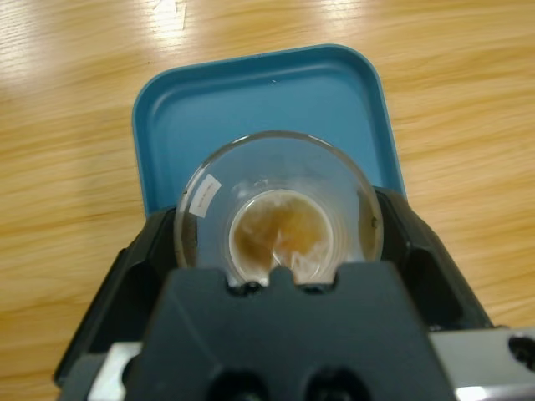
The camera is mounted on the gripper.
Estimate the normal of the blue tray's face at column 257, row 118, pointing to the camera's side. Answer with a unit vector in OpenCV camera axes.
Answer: (-0.02, -0.12, -0.99)
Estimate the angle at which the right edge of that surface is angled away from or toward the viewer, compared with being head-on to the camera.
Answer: 4° toward
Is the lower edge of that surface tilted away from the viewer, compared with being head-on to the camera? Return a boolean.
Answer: False
